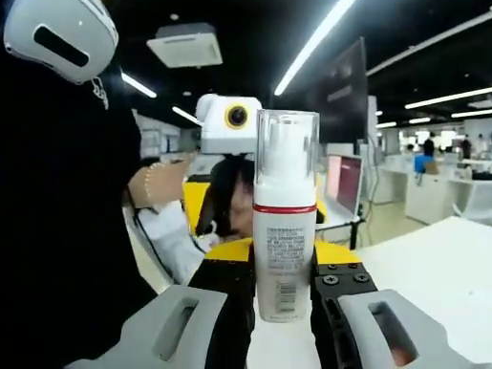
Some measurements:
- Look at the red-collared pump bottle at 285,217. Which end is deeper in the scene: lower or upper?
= lower
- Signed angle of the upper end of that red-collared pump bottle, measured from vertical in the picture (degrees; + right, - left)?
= 1
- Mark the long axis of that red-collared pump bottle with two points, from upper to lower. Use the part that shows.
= 286,110 and 283,322
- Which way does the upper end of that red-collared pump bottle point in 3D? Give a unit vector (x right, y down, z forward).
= x=-0.01, y=-0.98, z=-0.20
